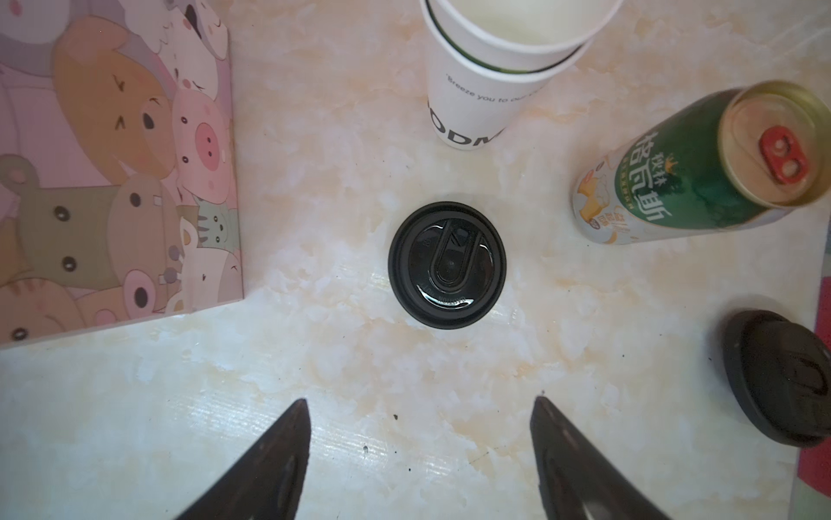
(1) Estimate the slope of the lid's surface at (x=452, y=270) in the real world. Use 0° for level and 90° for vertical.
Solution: 3 degrees
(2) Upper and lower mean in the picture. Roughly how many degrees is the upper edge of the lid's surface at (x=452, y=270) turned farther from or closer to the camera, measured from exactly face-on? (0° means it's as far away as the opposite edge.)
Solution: 3 degrees closer to the camera
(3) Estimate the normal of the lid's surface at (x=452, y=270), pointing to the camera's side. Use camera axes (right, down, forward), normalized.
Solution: [0.03, 0.02, -1.00]
